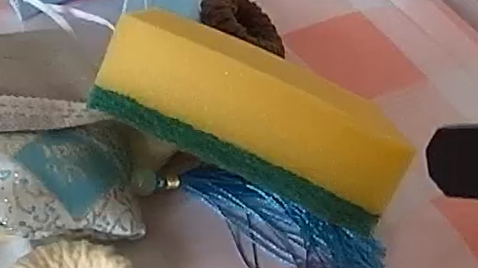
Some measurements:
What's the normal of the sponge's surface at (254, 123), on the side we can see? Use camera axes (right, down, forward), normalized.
x=-0.05, y=0.23, z=-0.97
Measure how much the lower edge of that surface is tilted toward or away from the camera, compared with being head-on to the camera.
Away by 12 degrees
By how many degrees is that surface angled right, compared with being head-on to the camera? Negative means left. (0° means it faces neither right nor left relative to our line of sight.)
-1
